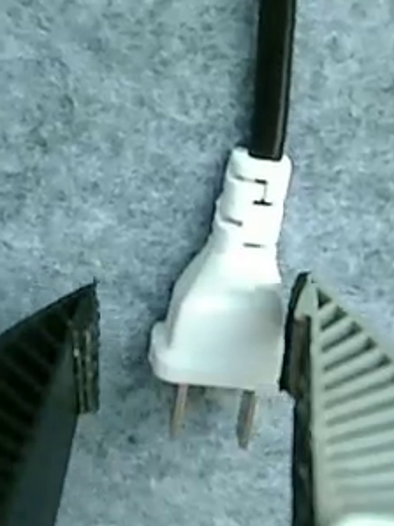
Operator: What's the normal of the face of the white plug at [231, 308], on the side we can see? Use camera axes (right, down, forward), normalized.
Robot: [0.08, 0.46, -0.88]
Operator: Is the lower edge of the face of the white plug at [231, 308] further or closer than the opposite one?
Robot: further
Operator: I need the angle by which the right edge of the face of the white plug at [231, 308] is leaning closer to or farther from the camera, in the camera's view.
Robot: 8 deg farther
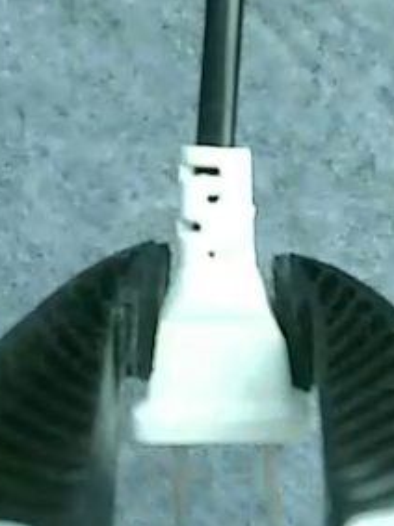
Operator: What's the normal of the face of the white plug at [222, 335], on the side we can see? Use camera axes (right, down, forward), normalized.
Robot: [-0.02, 0.00, -1.00]
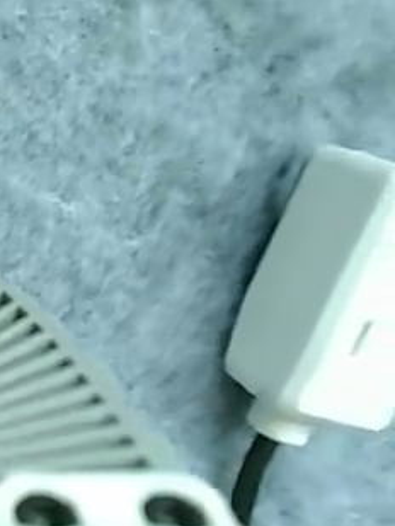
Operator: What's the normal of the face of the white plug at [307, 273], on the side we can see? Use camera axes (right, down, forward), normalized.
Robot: [-0.65, -0.19, -0.74]
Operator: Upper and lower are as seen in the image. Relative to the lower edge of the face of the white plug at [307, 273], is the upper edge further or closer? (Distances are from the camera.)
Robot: further
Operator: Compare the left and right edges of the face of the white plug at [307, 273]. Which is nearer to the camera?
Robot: right
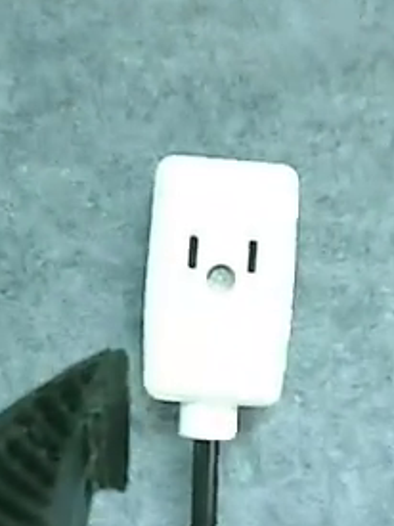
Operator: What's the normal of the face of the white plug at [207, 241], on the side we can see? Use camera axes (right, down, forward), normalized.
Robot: [0.08, -0.04, -1.00]
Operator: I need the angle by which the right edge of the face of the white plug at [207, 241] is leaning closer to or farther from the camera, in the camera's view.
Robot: 5 deg farther
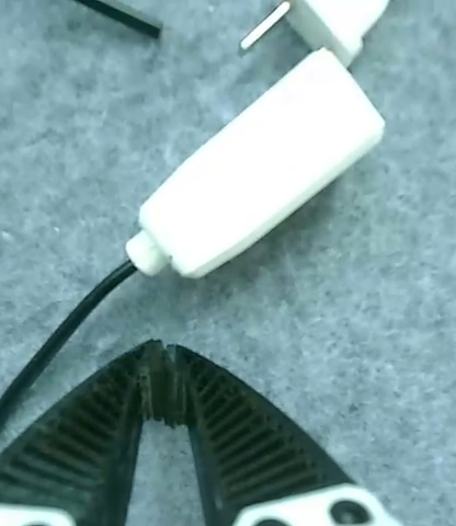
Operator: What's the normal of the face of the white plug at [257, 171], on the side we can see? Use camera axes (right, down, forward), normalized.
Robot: [-0.06, 0.06, -1.00]
